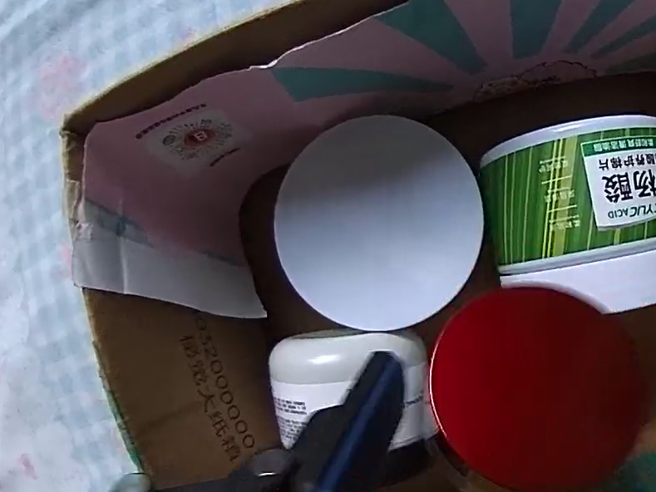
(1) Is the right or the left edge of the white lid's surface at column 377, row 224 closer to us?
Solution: The right edge.
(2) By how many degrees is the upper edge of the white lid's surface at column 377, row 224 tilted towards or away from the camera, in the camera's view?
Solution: 5 deg away from the camera.
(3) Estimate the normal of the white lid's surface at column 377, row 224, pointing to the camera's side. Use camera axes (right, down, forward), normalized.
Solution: x=-0.25, y=-0.04, z=-0.97
